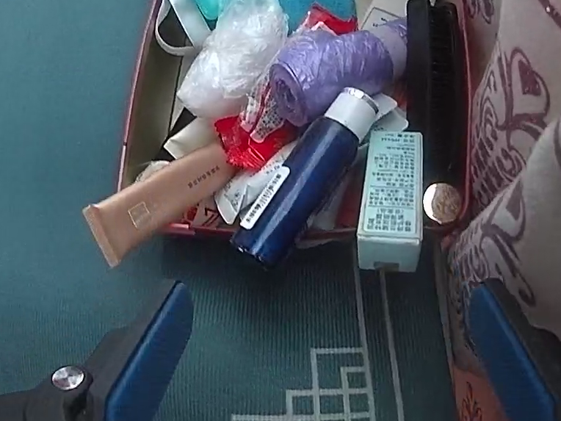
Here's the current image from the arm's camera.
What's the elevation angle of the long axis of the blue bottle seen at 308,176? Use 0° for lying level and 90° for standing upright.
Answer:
0°.
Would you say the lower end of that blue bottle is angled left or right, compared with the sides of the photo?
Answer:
Left.
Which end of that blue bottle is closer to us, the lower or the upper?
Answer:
The lower end.
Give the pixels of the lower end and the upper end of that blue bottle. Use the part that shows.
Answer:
253,260 and 364,92
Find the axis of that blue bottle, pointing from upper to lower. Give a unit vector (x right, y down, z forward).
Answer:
x=-0.55, y=0.83, z=-0.07
